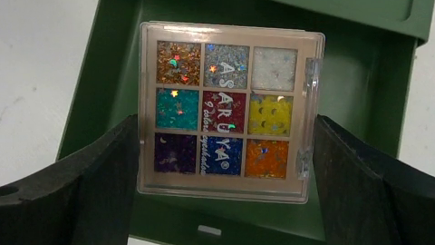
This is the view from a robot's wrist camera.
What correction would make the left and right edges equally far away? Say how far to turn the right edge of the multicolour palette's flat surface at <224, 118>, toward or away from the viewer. Turn it 3 degrees away from the viewer.
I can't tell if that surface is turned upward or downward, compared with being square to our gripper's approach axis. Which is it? Up.
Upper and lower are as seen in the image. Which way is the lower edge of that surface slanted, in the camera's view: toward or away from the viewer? Away.
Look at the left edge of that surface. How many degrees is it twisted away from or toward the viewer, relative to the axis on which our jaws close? 3 degrees away.
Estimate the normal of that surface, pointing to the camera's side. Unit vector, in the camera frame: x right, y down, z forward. (-0.08, 0.22, -0.97)
